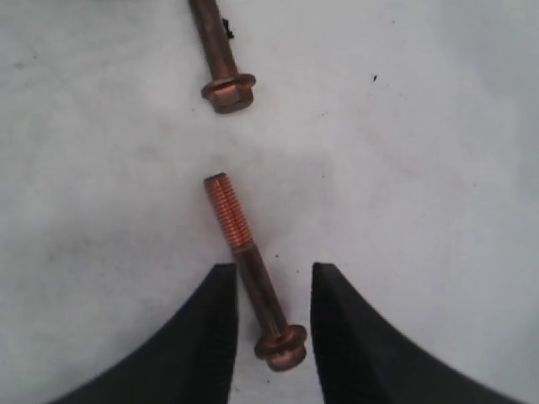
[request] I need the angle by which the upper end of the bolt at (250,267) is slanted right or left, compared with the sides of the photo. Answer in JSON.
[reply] {"direction": "left", "degrees": 22}
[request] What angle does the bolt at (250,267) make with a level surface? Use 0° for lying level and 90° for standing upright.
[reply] 4 degrees.
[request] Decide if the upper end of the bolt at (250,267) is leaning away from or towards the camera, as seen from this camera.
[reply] Towards.
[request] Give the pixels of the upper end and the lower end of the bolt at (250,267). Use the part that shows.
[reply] (214,175) and (290,368)
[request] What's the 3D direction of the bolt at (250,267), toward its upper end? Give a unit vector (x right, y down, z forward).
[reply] x=-0.37, y=-0.93, z=-0.08
